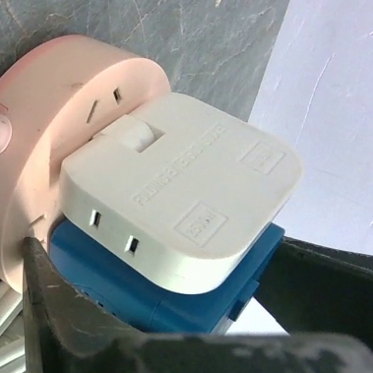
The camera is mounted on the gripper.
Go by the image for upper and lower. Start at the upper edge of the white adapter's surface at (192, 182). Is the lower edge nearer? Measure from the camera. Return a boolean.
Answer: true
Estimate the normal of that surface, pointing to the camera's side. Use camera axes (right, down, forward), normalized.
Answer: [0.26, -0.68, -0.69]
